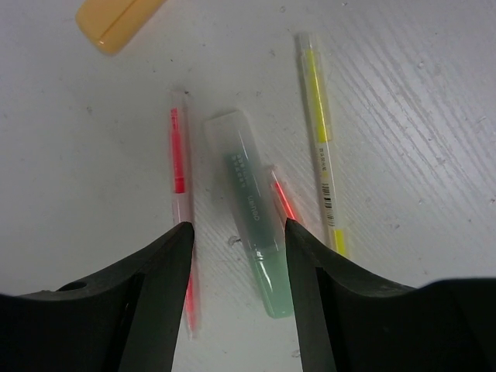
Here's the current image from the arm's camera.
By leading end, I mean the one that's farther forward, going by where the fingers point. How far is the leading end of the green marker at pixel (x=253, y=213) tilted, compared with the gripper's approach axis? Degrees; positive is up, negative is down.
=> 51
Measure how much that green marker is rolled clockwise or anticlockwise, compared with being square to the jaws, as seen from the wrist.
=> anticlockwise by 19 degrees
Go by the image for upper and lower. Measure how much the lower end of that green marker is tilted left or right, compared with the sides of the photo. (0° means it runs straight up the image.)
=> right by 16 degrees
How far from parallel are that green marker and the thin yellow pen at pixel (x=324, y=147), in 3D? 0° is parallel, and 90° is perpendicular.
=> 6 degrees
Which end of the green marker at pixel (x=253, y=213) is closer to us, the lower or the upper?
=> upper
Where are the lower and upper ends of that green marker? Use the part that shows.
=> (x=284, y=317) and (x=224, y=114)
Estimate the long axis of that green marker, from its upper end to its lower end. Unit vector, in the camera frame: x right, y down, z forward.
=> (0.28, 0.94, 0.18)
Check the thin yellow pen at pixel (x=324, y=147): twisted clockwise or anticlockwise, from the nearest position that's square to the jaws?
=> anticlockwise
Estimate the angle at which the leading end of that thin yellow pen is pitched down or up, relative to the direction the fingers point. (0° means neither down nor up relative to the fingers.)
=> up by 54 degrees
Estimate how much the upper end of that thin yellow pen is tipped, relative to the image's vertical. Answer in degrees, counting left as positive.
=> 8
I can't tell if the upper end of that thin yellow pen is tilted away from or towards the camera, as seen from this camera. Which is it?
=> towards
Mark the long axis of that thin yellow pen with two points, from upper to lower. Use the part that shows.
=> (x=308, y=31) and (x=338, y=256)
